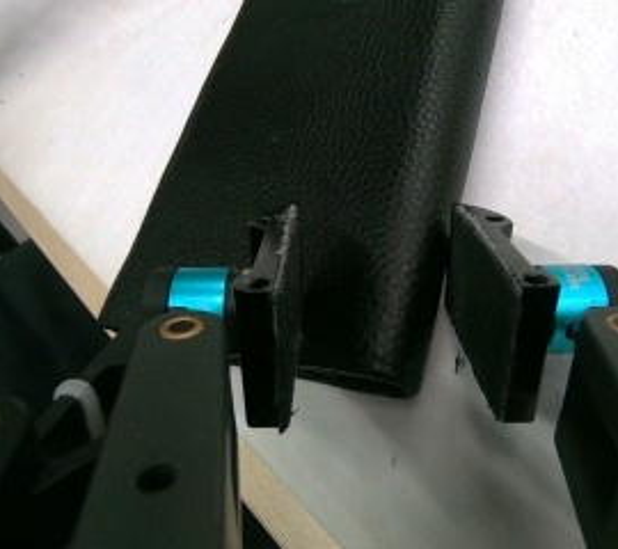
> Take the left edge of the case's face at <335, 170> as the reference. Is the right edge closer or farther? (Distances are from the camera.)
Closer
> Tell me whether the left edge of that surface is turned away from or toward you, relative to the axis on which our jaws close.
Away
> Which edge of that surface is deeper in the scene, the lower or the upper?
Upper
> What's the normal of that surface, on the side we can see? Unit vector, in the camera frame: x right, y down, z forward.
x=-0.48, y=-0.41, z=-0.78
